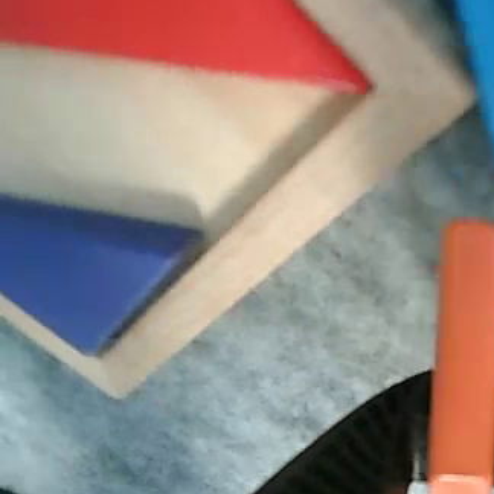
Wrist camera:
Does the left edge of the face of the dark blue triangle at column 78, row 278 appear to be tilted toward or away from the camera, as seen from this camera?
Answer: away from the camera
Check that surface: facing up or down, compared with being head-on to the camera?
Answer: down
